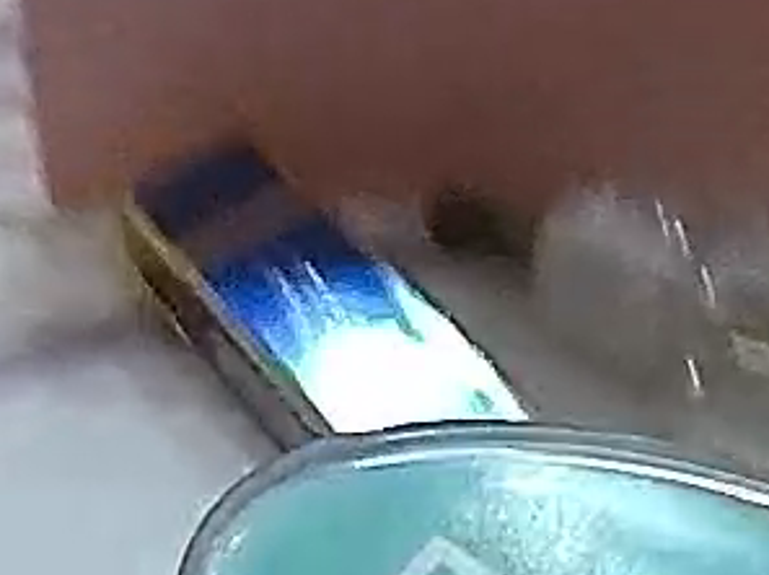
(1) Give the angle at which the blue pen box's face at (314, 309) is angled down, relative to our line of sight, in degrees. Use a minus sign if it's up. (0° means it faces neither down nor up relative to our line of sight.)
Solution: -39
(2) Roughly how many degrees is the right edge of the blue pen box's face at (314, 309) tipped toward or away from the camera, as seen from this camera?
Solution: toward the camera by 3 degrees
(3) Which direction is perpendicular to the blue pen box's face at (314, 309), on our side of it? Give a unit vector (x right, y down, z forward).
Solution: x=-0.01, y=-0.63, z=-0.77
